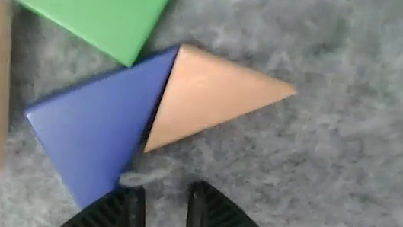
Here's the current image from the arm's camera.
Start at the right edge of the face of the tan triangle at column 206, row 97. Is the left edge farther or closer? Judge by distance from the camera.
closer

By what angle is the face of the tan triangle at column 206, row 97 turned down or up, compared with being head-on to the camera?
18 degrees down

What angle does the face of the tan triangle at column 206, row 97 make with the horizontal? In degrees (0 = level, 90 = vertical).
2 degrees

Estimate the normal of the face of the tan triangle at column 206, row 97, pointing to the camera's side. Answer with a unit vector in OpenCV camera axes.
[0.13, 0.36, -0.93]

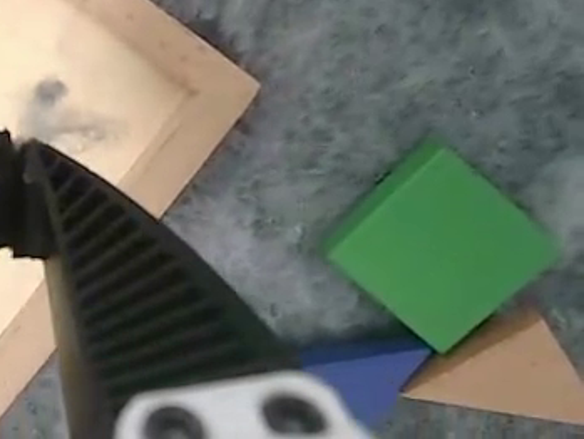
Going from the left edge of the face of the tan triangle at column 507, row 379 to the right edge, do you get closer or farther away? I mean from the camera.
farther away

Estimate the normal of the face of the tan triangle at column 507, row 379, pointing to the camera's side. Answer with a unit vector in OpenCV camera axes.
[0.24, 0.52, -0.82]

